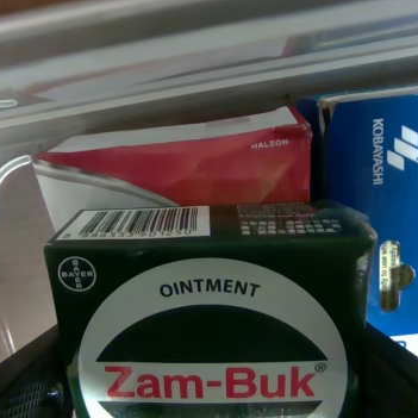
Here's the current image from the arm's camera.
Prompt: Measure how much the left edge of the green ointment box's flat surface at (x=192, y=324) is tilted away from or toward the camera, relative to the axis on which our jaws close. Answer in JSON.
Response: {"direction": "away", "degrees": 3}

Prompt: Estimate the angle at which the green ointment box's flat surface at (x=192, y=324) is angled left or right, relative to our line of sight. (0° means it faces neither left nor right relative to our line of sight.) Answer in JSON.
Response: {"direction": "left", "degrees": 5}

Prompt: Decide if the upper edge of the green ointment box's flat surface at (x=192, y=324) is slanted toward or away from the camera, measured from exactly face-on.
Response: Toward

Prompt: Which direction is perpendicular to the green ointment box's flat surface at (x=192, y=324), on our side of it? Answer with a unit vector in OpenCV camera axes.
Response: [-0.03, 0.26, -0.97]

